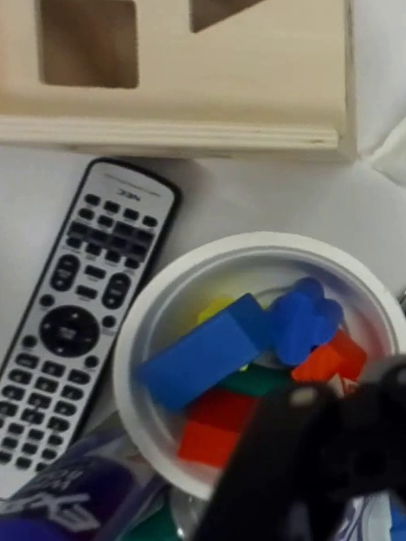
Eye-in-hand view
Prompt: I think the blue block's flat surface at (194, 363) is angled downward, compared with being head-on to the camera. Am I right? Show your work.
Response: Normal (right, down, forward): x=-0.36, y=0.22, z=-0.91
Result: Yes.

